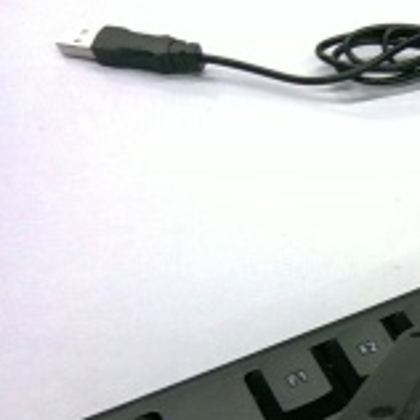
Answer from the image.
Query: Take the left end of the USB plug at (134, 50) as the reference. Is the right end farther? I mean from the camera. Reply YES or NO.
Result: NO
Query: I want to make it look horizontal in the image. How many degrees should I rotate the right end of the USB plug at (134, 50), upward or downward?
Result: turn it 8 degrees up
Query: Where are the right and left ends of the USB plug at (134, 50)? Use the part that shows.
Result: (202, 60) and (56, 39)
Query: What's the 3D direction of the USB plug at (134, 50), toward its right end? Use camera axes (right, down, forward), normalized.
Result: [0.95, 0.04, -0.31]
